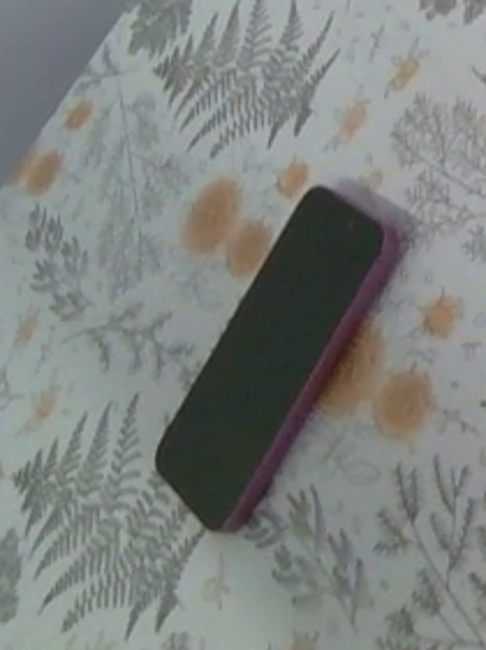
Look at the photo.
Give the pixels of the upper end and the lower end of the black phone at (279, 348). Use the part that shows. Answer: (364, 193) and (185, 521)
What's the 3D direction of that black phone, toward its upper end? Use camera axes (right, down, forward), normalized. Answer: [0.42, -0.89, -0.18]
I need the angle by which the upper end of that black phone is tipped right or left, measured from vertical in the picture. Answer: 29° right
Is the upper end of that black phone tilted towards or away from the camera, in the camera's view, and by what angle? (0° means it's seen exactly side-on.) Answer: 11° towards
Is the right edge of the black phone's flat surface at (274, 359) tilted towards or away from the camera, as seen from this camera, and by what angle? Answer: 53° towards
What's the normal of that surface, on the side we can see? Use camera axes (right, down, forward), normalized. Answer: [-0.79, -0.26, -0.56]
